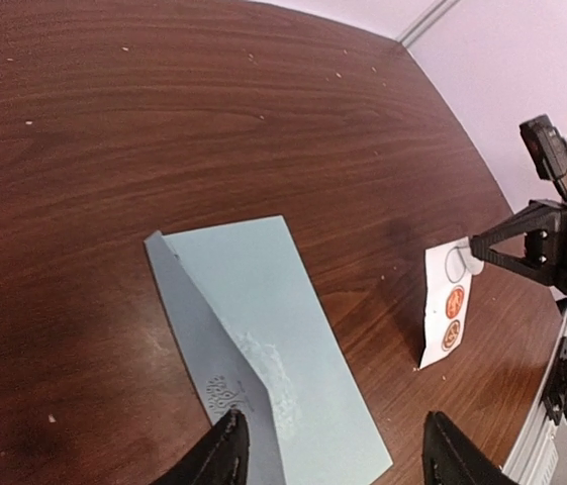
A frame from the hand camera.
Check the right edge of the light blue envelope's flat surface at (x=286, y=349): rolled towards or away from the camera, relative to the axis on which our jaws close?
Away
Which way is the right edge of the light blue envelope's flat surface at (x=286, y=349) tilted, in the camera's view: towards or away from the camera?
Away
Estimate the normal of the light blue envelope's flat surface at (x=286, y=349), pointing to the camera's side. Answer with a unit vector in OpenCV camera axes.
[0.47, -0.41, -0.78]
